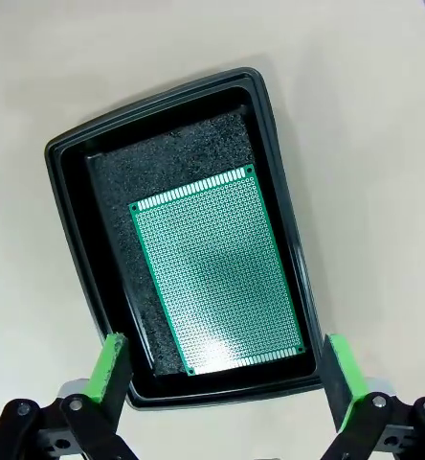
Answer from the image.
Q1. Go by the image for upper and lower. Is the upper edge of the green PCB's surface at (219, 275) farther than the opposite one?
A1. No

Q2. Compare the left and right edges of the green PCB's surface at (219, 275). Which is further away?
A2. Left

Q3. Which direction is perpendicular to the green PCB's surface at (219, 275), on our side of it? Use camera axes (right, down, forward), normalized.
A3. x=-0.19, y=0.15, z=-0.97

